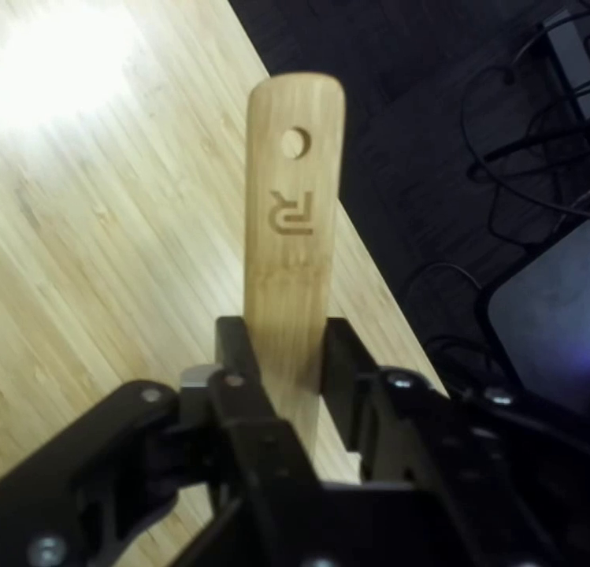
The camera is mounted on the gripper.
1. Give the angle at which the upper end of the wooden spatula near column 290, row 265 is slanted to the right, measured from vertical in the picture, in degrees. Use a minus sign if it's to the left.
0
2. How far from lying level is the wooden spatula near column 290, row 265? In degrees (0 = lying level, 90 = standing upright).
11°
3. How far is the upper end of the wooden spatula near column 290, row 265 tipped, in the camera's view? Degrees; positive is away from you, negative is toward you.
-15
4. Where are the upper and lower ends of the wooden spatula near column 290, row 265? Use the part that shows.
column 290, row 73 and column 289, row 452
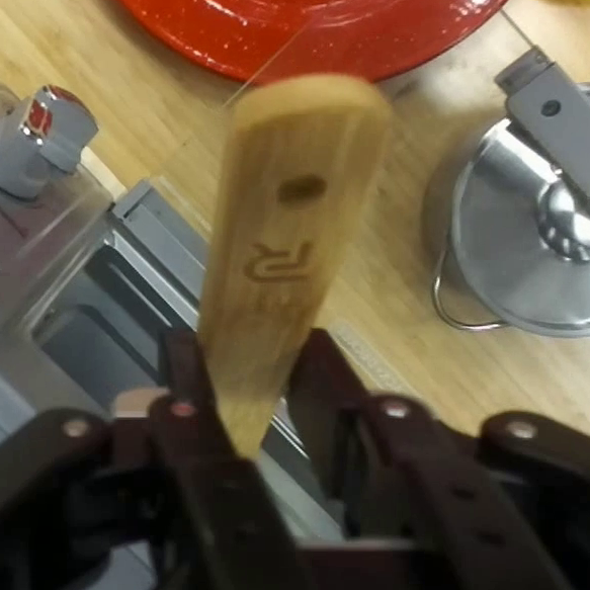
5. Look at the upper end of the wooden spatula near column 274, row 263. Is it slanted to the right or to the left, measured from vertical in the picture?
to the right
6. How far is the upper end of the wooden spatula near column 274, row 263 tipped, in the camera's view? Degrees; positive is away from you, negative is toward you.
-46
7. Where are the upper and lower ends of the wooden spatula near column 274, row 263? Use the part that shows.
column 330, row 71 and column 220, row 446
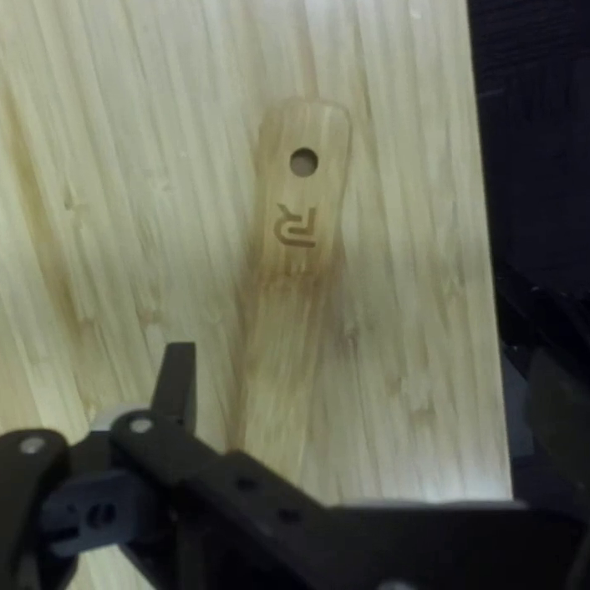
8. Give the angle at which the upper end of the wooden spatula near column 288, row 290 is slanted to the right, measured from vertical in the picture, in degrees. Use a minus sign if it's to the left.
6
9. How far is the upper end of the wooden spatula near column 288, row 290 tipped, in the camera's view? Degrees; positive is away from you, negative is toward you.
-17
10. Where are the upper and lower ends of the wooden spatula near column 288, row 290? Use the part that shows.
column 307, row 100 and column 270, row 478
